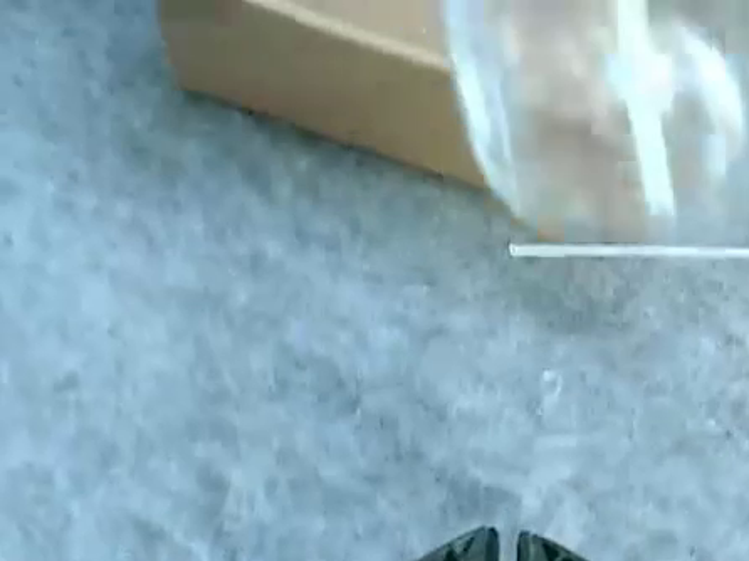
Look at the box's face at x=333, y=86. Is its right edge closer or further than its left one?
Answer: Closer.
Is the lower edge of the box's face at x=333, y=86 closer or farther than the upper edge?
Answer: Farther.
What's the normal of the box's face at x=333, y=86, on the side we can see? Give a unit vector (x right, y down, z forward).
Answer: [-0.33, 0.78, -0.53]
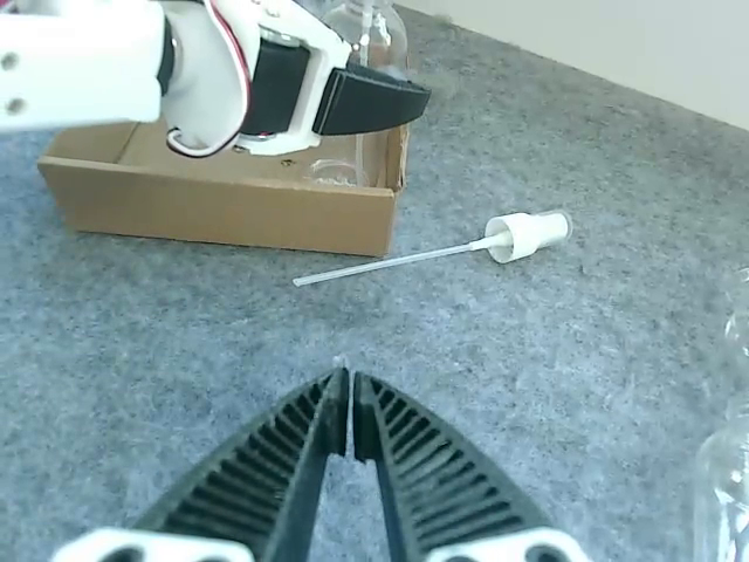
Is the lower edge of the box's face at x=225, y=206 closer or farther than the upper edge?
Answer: Farther.
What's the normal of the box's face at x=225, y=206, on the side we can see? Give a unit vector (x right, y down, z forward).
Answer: [-0.04, 0.78, -0.63]
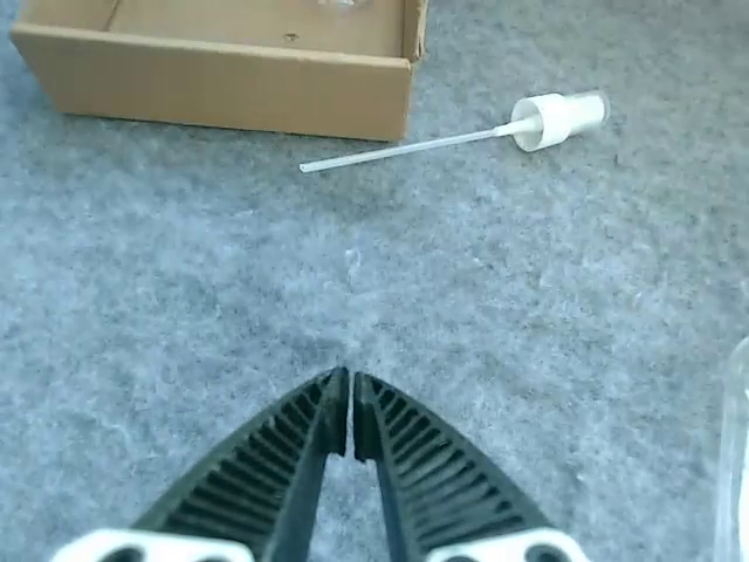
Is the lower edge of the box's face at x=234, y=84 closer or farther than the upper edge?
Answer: Farther.
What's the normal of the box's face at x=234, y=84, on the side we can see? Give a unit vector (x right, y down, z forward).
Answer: [-0.05, 0.87, -0.49]
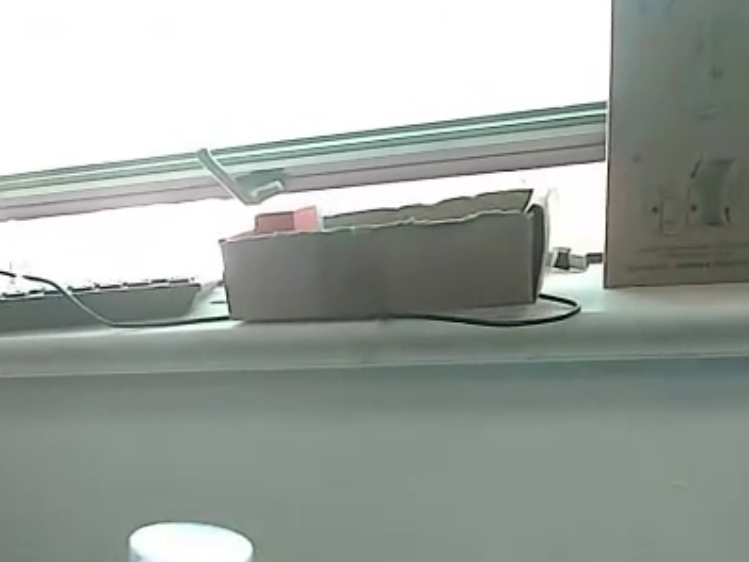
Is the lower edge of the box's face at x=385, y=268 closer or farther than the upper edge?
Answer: Farther.
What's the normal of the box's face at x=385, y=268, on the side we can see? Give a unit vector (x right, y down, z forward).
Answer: [-0.29, 0.26, -0.92]
